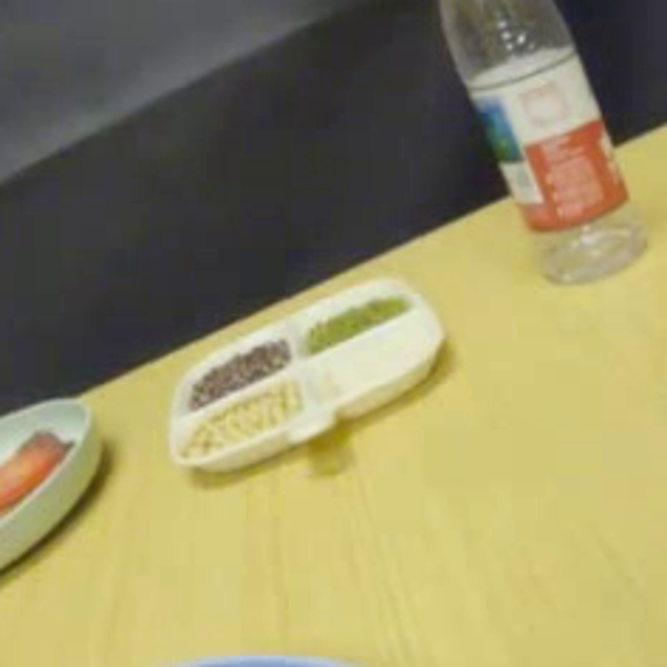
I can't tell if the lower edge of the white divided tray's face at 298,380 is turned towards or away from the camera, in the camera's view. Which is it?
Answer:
towards
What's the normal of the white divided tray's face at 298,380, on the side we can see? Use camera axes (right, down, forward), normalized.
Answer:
(-0.43, -0.84, -0.34)
